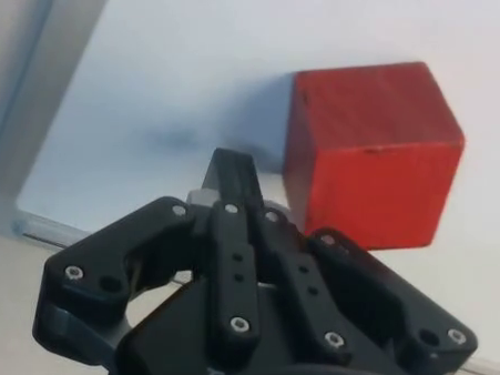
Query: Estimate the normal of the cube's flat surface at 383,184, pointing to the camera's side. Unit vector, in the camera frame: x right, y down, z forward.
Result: [0.12, 0.60, -0.79]
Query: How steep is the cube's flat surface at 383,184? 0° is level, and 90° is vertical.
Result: 2 degrees
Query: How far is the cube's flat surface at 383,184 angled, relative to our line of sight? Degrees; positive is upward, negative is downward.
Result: -39
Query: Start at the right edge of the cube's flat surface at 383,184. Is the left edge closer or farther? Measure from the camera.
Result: Closer
